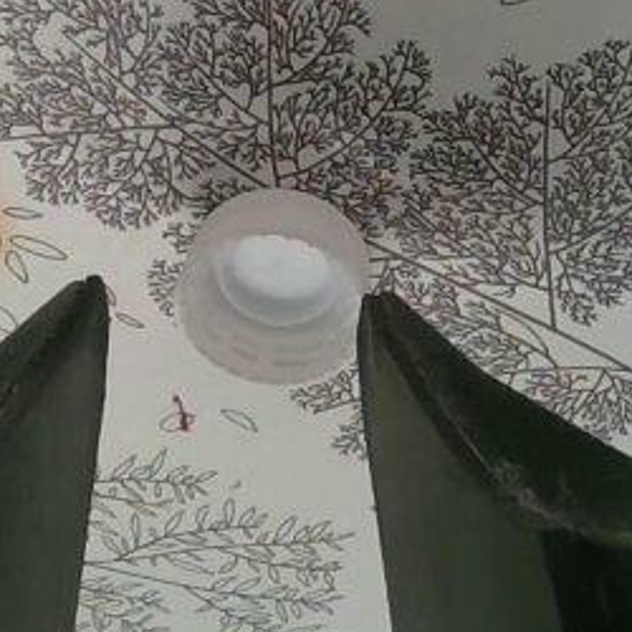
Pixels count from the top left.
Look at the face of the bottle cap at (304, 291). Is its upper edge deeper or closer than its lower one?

closer

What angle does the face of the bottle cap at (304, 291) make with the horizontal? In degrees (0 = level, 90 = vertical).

10°

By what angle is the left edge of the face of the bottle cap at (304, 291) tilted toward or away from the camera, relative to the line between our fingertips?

away by 4°

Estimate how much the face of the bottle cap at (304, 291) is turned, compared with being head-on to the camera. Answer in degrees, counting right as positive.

-2

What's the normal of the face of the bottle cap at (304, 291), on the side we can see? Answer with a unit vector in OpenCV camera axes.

[-0.02, 0.47, -0.88]

